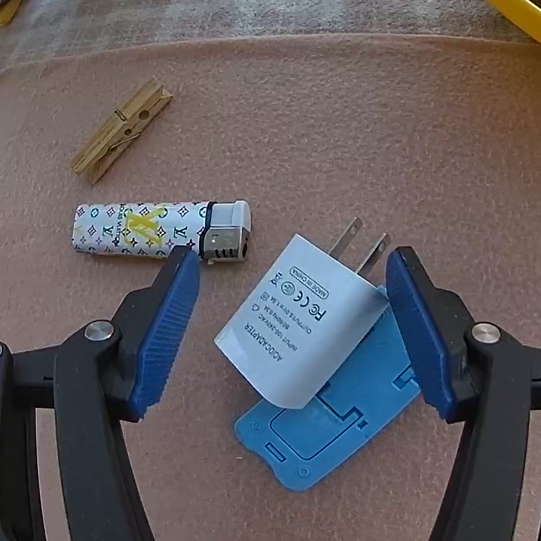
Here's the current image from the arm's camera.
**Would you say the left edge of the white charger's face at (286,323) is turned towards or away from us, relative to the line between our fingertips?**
away from us

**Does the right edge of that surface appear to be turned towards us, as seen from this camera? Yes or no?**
yes

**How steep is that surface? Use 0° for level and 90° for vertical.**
24 degrees

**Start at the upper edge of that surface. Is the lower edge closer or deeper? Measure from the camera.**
closer

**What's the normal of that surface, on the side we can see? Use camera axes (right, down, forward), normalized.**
(-0.55, -0.35, -0.76)

